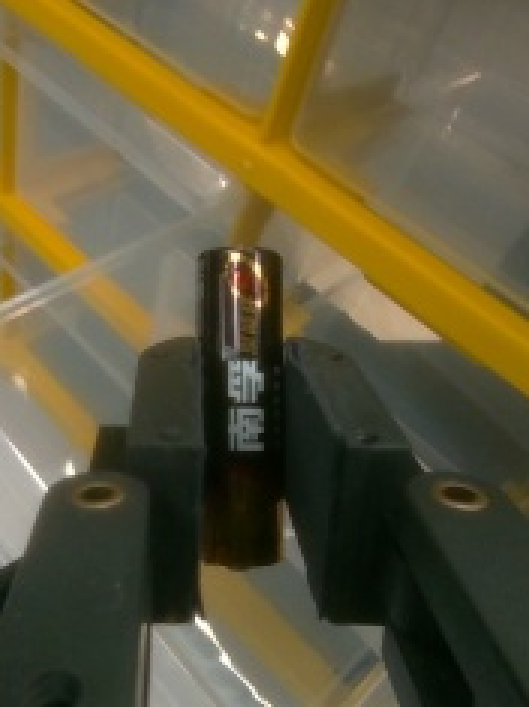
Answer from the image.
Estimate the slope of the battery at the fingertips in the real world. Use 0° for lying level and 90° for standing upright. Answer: 38 degrees
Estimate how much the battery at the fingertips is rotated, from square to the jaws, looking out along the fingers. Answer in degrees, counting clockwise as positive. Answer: -2
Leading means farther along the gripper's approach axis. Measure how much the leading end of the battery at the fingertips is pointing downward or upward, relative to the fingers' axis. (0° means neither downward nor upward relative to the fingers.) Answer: Up by 71 degrees
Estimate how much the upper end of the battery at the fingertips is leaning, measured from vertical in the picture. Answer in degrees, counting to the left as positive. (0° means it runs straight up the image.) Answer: 2
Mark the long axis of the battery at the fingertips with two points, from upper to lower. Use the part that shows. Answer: x=238, y=247 and x=247, y=567
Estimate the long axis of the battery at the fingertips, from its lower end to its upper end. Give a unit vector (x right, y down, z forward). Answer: (-0.03, -1.00, 0.02)
